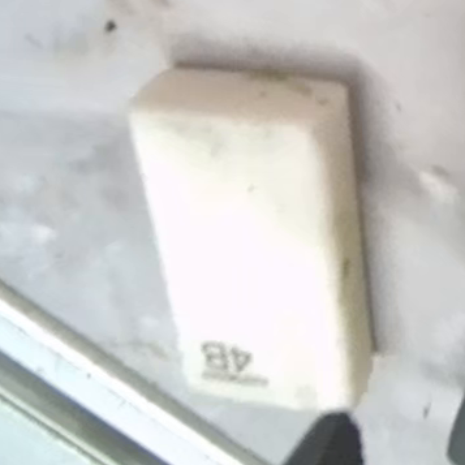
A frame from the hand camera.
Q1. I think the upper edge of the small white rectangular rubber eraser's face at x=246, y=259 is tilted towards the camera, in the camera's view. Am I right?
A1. Yes

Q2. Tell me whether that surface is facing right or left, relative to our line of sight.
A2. Left

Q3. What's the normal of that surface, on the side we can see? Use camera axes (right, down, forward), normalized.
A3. (-0.41, 0.62, -0.67)

